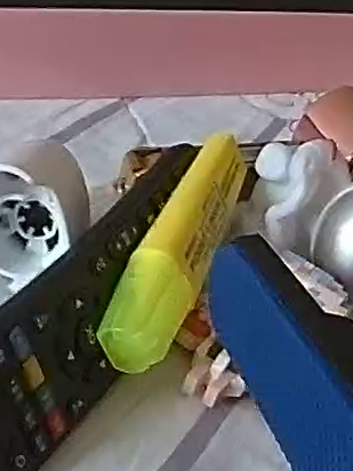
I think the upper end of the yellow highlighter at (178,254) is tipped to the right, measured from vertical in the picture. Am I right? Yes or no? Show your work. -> Ends: upper (233,135); lower (116,369)
Result: Yes.
